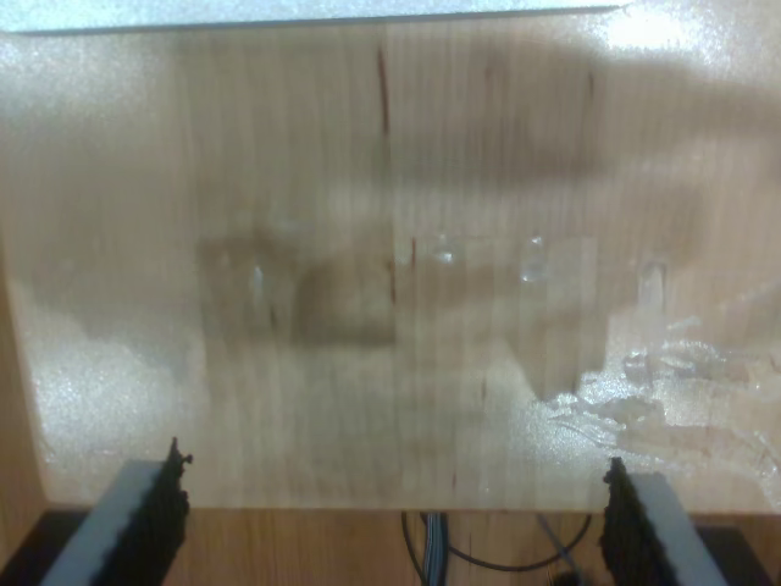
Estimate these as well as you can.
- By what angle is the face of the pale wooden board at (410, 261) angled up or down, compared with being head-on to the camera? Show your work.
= Normal (right, down, forward): (-0.06, 0.29, -0.96)
Result: 14° down
